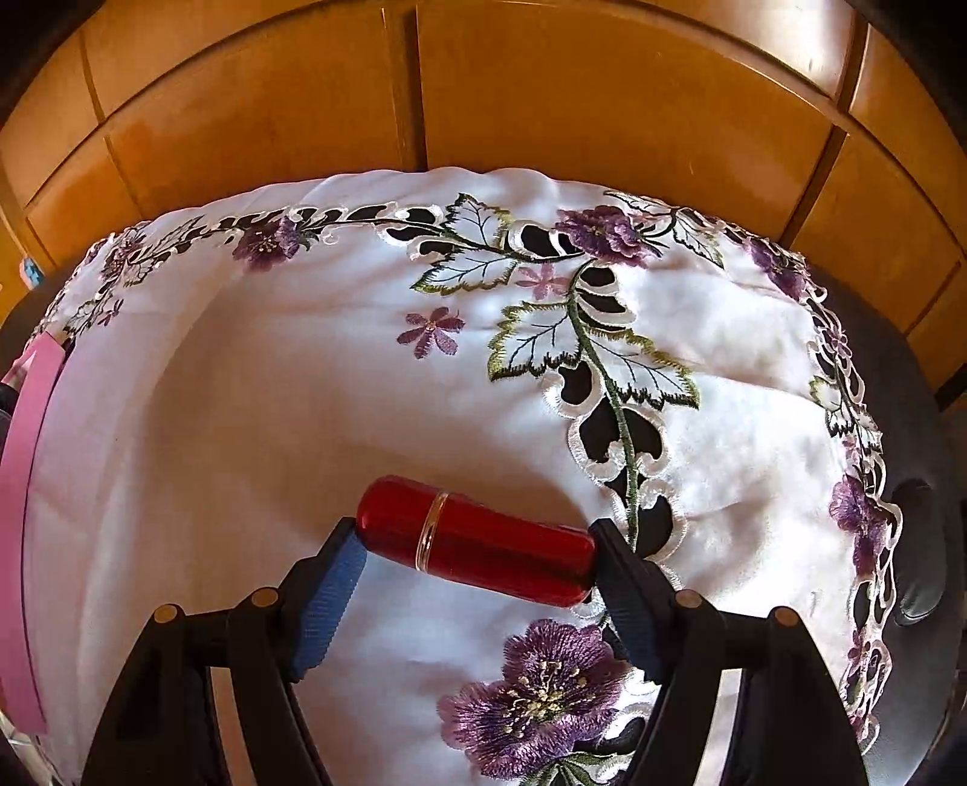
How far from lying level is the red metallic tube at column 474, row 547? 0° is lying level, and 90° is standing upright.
1°

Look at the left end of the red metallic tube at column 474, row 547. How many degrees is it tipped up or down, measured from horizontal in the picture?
18° up

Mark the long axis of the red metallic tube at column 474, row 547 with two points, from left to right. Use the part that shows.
column 358, row 505 and column 593, row 580

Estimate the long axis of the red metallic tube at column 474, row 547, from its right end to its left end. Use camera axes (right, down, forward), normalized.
x=-0.95, y=-0.28, z=0.11

